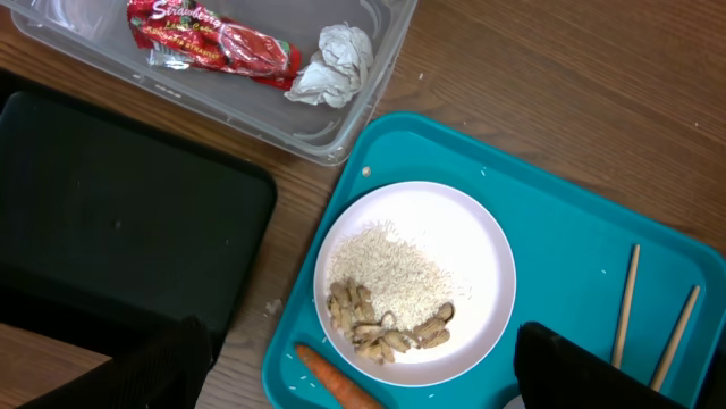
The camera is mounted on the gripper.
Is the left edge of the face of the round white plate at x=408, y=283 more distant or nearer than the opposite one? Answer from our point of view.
Nearer

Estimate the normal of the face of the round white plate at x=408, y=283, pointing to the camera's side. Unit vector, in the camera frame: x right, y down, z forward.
(0.13, -0.07, -0.99)

